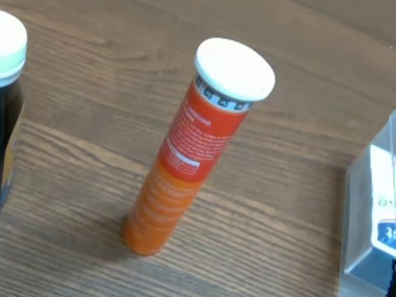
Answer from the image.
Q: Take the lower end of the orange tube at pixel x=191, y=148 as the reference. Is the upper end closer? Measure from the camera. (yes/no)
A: yes
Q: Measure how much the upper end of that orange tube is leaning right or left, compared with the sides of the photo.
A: right by 29°
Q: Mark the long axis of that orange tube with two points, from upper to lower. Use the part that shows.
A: x=247, y=47 and x=134, y=251
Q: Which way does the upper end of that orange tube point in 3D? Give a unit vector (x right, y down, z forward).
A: [0.35, -0.62, -0.71]
